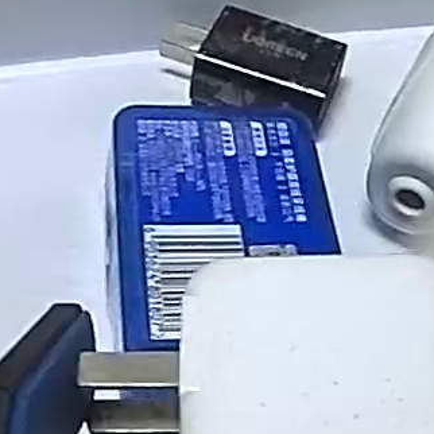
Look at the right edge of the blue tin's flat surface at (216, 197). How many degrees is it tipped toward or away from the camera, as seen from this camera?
5° away
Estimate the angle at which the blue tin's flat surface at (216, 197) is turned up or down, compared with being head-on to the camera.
39° up
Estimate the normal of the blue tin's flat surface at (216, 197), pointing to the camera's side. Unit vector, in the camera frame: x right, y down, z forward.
(0.06, -0.61, -0.79)
